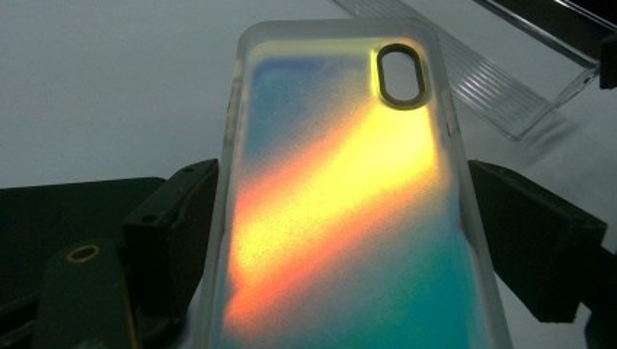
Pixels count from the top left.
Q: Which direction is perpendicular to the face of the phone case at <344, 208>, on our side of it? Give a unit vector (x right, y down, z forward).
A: (-0.07, -0.40, -0.91)
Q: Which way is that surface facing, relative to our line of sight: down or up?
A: Up.
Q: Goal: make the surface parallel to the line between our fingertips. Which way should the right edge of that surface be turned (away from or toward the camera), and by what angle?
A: Turn it 4 deg away from the camera.
